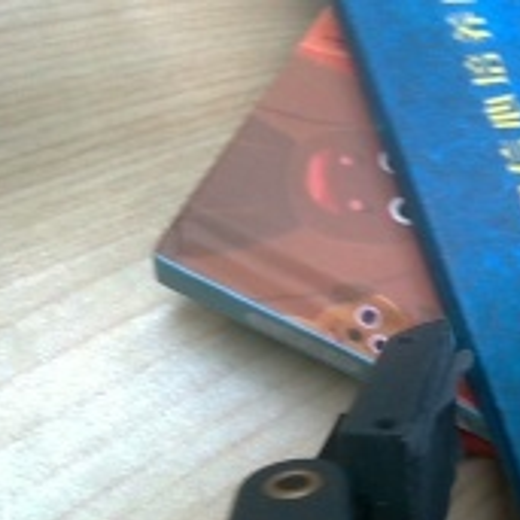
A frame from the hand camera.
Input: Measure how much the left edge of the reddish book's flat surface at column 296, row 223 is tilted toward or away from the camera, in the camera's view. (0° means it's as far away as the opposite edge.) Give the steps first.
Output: Normal (right, down, forward): [0.02, -0.41, -0.91]
Result: 4° toward
